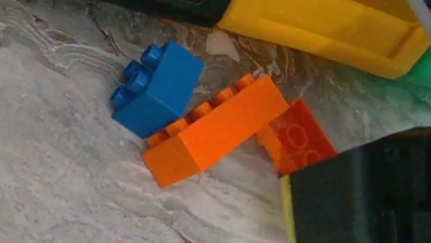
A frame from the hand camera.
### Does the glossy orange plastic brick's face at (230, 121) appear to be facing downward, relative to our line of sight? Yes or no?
No.

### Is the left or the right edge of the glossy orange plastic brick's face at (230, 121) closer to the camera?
Left.

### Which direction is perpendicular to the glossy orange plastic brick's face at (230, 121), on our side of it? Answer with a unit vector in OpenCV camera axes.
(0.61, -0.31, -0.73)

